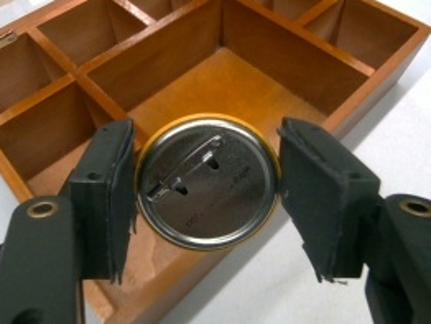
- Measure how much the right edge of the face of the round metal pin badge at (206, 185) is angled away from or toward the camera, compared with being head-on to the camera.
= 6° away.
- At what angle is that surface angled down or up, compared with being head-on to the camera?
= 9° down.
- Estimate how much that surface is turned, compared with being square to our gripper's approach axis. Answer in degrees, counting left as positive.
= 0
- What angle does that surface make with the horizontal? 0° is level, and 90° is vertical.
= 36°.
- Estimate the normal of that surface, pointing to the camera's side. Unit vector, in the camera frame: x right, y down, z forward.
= x=0.12, y=0.10, z=-0.99
